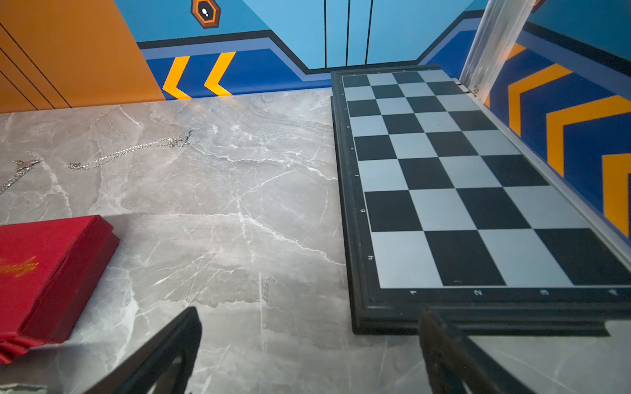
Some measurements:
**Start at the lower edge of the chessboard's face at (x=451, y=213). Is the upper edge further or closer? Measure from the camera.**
Further.

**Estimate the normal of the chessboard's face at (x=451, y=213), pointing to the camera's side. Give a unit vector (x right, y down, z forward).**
x=-0.05, y=-0.66, z=-0.75

